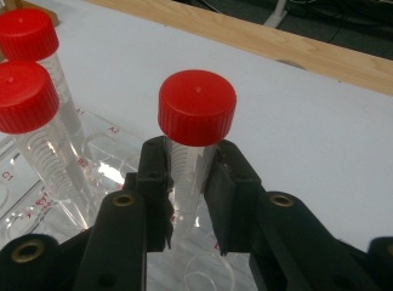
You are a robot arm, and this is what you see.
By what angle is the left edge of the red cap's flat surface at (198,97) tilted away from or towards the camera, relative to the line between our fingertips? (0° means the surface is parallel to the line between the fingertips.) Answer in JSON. {"direction": "away", "degrees": 1}
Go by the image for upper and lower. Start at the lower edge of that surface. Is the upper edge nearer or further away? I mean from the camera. Further away.
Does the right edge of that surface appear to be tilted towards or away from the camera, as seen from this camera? Away.
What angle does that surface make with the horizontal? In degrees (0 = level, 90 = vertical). 3°.
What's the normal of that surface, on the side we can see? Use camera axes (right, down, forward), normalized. [0.10, -0.62, -0.78]
